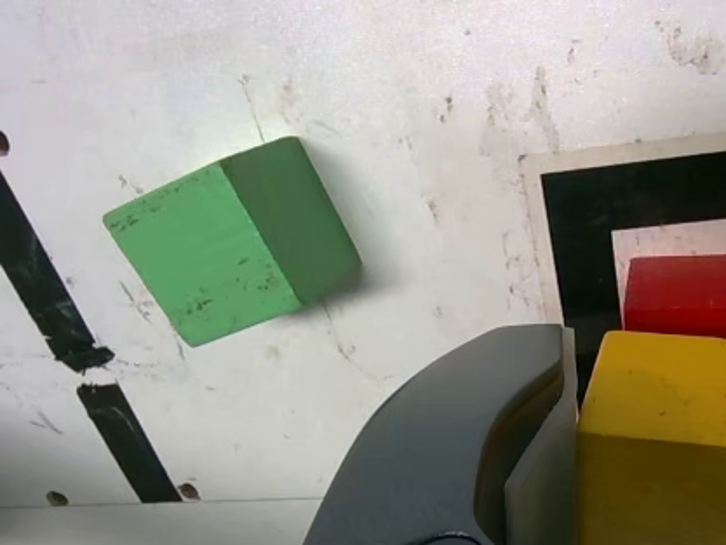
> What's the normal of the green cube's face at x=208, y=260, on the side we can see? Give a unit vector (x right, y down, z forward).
x=-0.34, y=0.32, z=-0.89
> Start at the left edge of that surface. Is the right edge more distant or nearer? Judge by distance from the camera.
nearer
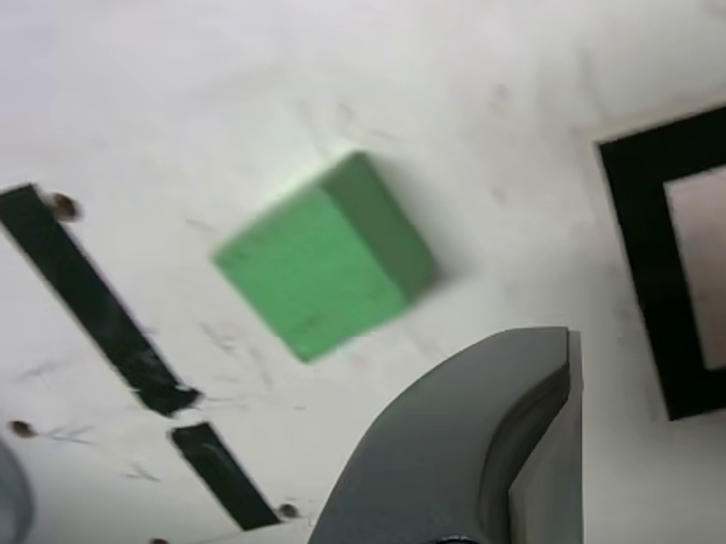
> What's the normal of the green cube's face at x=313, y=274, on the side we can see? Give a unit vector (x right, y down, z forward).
x=-0.20, y=0.34, z=-0.92
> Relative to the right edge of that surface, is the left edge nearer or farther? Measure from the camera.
farther
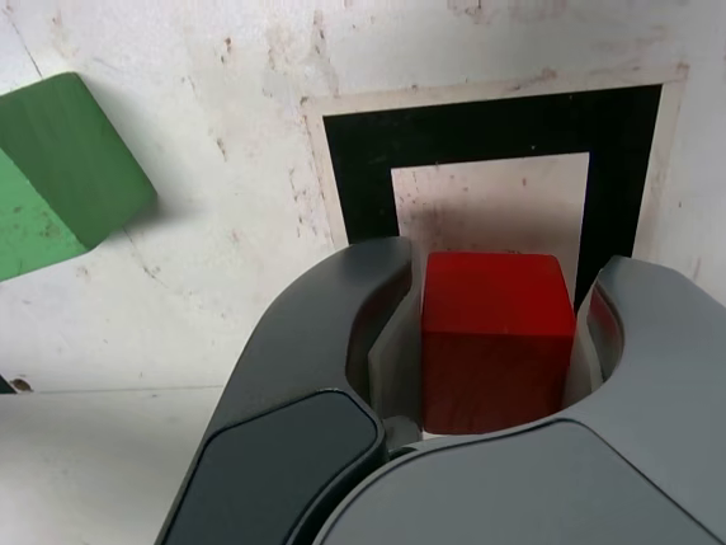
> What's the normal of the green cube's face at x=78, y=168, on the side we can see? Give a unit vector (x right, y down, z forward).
x=0.93, y=-0.24, z=-0.29
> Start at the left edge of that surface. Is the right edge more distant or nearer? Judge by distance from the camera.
more distant
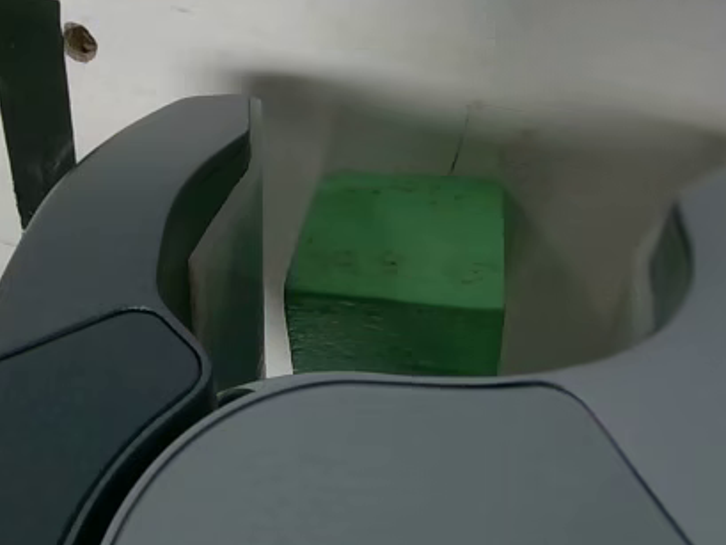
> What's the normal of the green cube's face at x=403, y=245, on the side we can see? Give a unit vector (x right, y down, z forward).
x=0.00, y=-0.73, z=-0.68
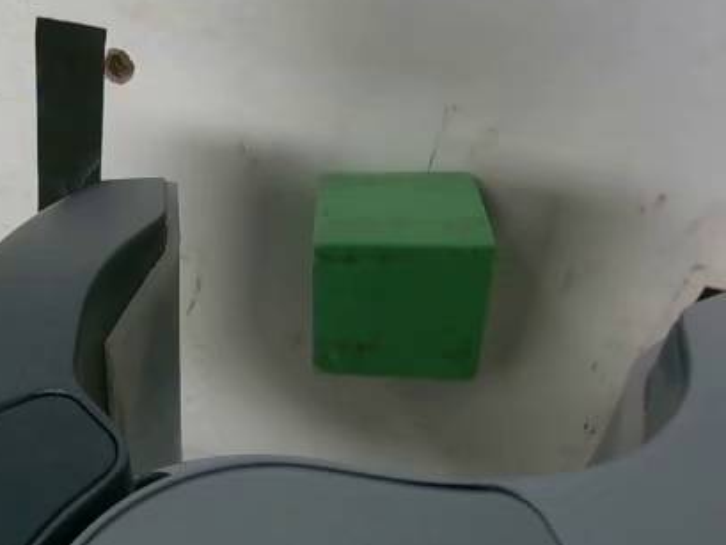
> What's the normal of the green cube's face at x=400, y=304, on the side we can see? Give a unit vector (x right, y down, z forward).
x=0.04, y=0.53, z=-0.85
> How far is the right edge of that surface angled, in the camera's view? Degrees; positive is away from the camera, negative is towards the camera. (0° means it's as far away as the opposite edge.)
6
